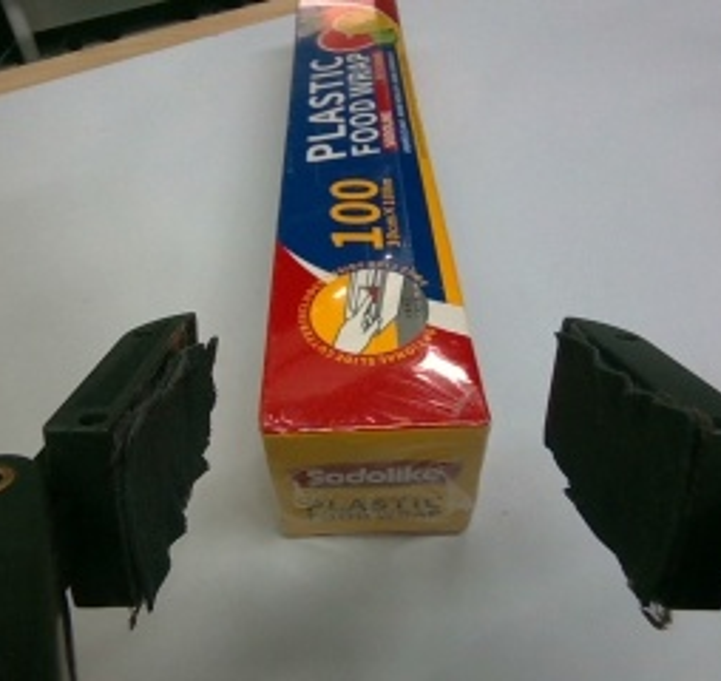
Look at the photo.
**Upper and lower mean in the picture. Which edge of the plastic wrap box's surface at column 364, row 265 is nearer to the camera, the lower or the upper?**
lower

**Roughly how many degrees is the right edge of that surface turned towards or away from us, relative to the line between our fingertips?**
towards by 4 degrees

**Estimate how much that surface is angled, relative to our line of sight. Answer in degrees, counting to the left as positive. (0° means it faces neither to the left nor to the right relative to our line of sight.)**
2

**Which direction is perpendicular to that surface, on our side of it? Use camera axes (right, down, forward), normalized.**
[-0.03, -0.67, -0.74]

